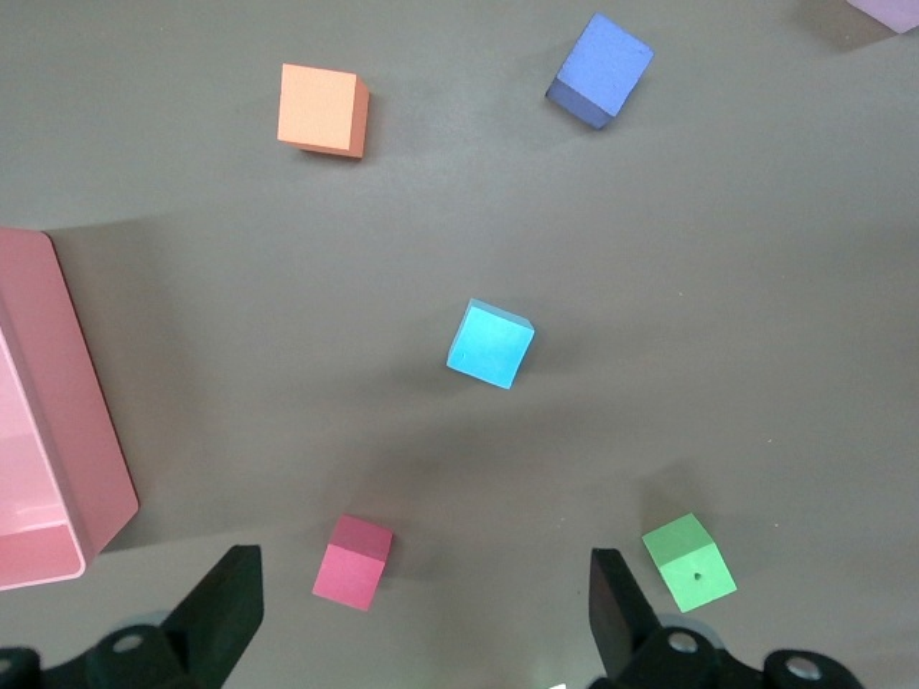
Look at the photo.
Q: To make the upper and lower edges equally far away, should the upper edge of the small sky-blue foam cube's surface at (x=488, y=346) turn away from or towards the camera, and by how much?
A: Turn it away from the camera by 12 degrees
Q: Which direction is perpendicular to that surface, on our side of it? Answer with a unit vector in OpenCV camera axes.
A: [-0.05, 0.21, -0.98]
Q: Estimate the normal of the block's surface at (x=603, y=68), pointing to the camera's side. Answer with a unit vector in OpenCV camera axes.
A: [0.00, 0.23, -0.97]
